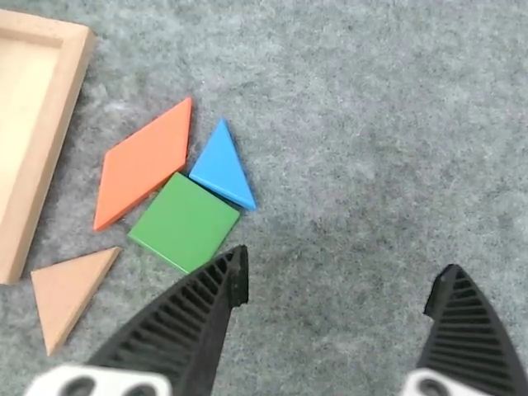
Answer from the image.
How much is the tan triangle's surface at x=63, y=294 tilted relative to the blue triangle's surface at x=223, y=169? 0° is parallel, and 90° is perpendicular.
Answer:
1°
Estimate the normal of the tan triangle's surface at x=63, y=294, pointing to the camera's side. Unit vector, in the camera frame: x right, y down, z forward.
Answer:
(0.13, -0.23, -0.96)
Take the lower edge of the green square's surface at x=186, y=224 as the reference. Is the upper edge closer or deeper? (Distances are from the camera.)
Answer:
Deeper
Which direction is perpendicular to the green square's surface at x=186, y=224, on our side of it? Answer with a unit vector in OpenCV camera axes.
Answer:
(0.12, -0.24, -0.96)
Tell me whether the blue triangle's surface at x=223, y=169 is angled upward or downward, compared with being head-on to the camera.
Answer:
Up
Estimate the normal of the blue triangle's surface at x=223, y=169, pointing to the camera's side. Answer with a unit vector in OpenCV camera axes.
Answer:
(0.11, -0.25, -0.96)
